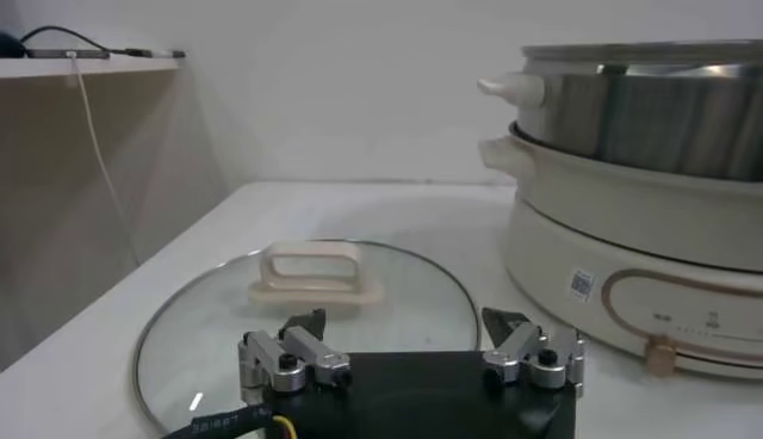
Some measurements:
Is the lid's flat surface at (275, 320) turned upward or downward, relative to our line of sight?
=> Up.
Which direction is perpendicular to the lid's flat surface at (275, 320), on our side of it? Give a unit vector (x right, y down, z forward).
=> x=-0.01, y=-0.91, z=-0.41
